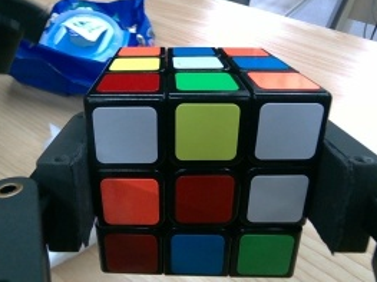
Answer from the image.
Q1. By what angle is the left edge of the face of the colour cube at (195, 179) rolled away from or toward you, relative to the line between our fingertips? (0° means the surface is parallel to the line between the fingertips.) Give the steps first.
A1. Normal (right, down, forward): [0.07, 0.45, -0.89]
Line between the fingertips: [1.00, 0.00, 0.07]
Result: 1 degree toward

